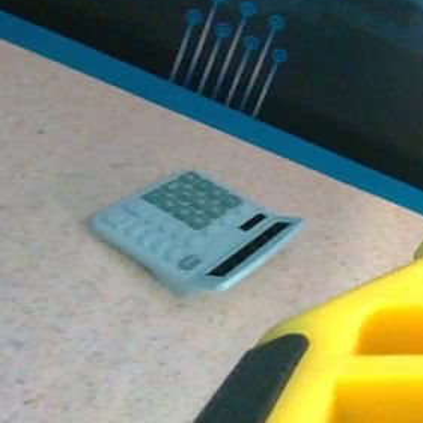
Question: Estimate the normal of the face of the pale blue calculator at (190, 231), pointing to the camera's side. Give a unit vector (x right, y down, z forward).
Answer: x=0.12, y=-0.78, z=-0.62

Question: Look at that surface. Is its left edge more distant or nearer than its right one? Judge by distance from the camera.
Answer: nearer

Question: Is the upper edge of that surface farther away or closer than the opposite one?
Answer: farther away

